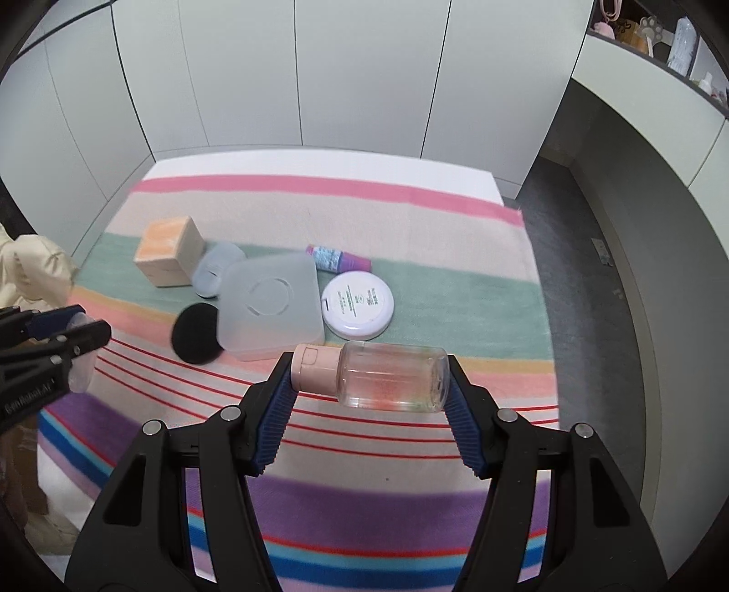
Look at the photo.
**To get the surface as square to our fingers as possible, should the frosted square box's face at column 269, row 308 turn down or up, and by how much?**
turn it 45 degrees down

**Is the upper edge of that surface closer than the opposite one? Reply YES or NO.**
NO

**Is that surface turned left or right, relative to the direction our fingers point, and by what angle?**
1 degree right

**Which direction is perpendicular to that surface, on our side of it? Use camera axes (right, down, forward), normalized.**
(0.02, -0.48, -0.88)

